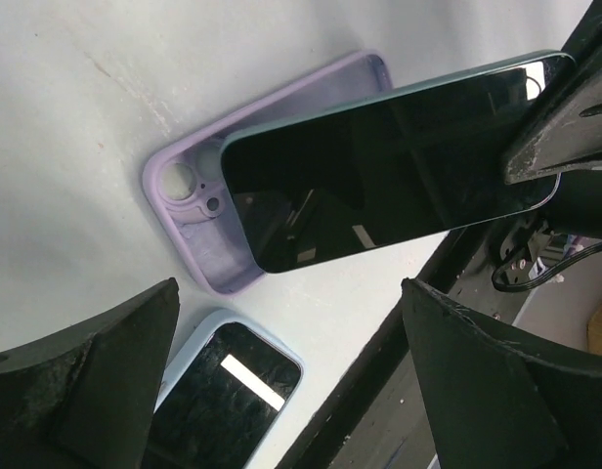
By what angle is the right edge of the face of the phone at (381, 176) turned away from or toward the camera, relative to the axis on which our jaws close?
6° away
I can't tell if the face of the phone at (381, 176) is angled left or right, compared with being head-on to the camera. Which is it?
right
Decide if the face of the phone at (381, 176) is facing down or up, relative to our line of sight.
down
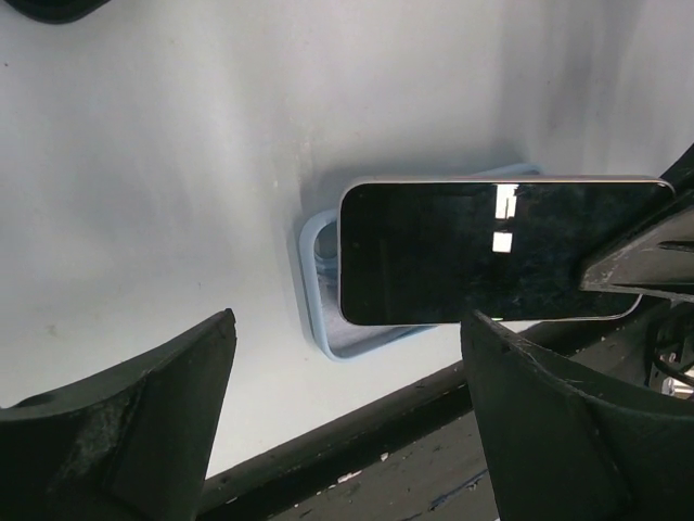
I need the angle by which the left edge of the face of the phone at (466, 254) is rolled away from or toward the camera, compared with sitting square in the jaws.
4° toward
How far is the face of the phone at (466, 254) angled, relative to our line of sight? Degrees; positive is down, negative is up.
23
